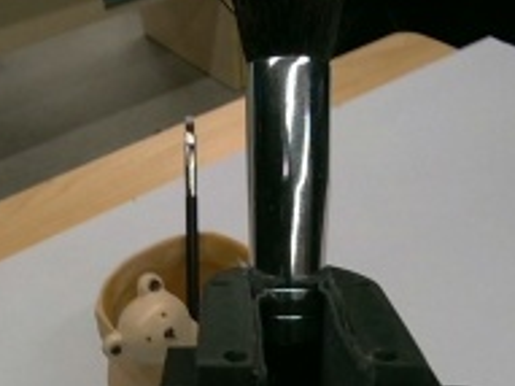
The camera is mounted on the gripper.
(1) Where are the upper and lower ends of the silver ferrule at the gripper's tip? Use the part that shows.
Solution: (291, 57) and (285, 282)
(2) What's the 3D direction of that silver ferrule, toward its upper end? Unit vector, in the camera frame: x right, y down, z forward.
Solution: (0.02, -1.00, 0.05)
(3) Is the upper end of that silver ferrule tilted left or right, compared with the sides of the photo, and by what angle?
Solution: Right by 2 degrees
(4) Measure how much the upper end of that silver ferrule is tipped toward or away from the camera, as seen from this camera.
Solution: Away from the camera by 5 degrees
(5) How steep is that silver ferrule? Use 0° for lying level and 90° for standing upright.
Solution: 50 degrees
